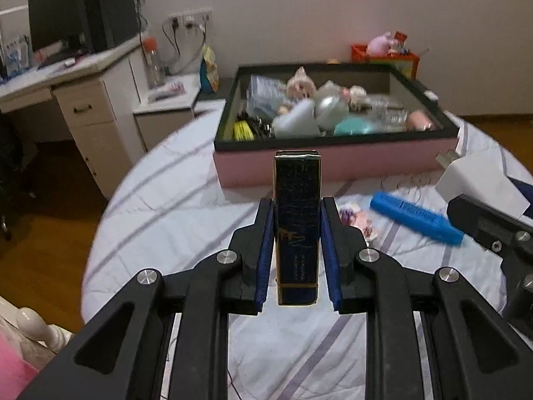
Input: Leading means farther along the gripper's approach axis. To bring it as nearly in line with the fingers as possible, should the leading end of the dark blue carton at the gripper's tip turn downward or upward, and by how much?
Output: turn it downward by 75 degrees
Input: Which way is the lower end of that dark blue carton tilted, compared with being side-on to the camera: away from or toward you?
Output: away from me
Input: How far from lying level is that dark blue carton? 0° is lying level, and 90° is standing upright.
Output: 56 degrees
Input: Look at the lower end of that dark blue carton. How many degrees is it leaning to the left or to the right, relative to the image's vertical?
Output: 0 degrees
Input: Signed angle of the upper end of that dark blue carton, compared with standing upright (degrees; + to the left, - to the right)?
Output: -1
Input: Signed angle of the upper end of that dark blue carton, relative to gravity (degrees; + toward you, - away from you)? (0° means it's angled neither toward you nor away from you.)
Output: -34
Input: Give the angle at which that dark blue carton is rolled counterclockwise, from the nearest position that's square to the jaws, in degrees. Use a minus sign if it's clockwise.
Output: 0
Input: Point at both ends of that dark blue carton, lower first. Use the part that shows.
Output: (297, 305) and (298, 150)
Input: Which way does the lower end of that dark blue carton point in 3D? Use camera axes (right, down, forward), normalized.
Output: [0.01, 0.97, 0.23]
